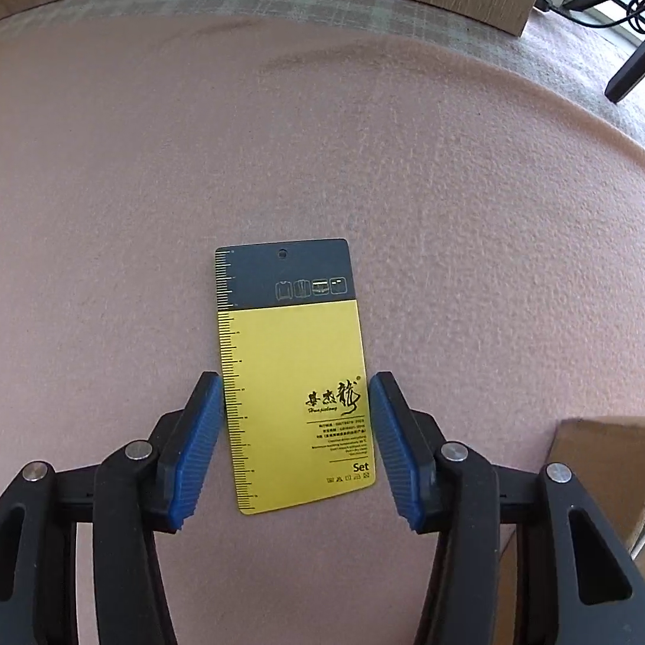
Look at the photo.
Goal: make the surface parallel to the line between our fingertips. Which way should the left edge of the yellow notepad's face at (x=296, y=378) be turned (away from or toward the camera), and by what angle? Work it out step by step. Normal (right, down, forward): x=0.09, y=-0.09, z=-0.99
Line between the fingertips: x=1.00, y=0.00, z=0.08
Result: 0 degrees
